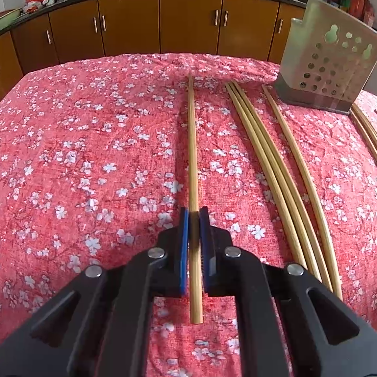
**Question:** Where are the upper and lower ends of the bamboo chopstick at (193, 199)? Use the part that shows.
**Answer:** (191, 73) and (196, 323)

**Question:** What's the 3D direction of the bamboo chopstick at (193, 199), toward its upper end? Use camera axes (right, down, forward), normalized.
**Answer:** [0.00, -0.83, 0.56]

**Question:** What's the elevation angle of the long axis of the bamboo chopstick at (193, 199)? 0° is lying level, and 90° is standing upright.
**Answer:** 3 degrees

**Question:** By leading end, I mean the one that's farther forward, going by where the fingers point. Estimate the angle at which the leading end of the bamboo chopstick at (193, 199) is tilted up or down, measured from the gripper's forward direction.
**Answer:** up by 34 degrees

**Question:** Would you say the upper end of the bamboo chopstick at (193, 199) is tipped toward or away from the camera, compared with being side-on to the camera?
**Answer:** away from the camera

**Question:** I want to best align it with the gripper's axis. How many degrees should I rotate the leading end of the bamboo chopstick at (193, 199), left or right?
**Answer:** turn it right by 1 degree

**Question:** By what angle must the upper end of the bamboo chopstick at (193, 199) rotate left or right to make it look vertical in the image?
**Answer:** turn it right by 1 degree

